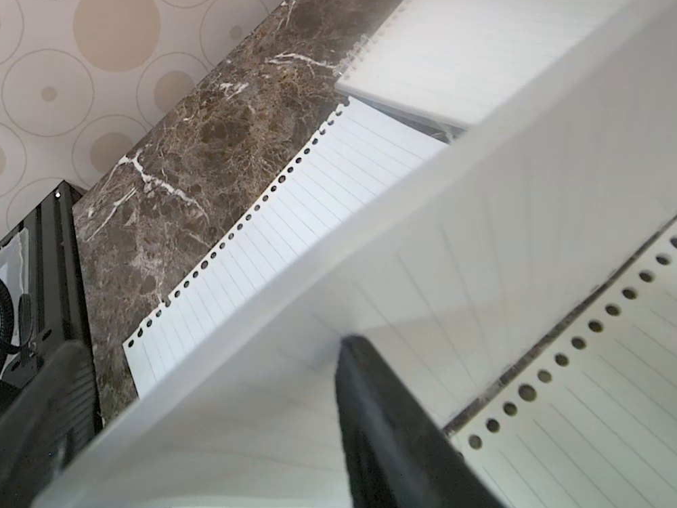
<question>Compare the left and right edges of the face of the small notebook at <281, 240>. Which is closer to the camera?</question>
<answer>The right edge.</answer>
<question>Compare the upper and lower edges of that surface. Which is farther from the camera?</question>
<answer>The upper edge.</answer>
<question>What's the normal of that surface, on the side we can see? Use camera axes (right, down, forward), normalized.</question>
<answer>(-0.40, -0.46, -0.79)</answer>
